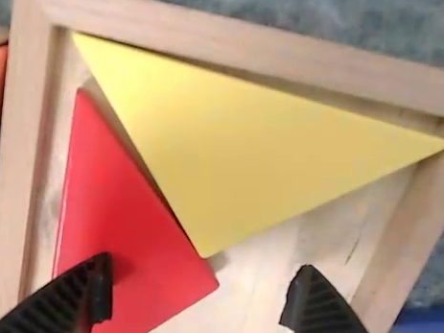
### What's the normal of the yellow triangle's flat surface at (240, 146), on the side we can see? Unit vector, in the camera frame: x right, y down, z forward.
x=0.08, y=0.35, z=-0.93

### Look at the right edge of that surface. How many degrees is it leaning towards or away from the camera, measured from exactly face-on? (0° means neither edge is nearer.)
7 deg away from the camera

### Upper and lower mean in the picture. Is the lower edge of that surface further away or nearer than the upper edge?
Further away

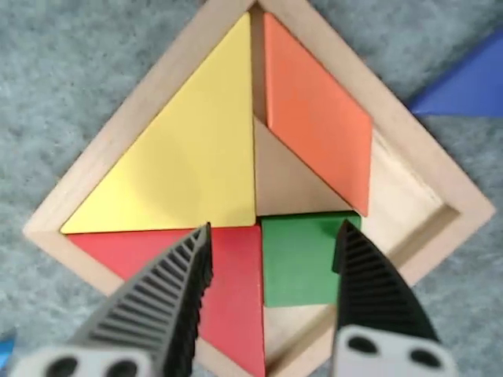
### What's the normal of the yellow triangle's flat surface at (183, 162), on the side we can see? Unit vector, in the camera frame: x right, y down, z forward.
x=0.00, y=0.35, z=-0.94

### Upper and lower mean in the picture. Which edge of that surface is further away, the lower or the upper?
The lower edge

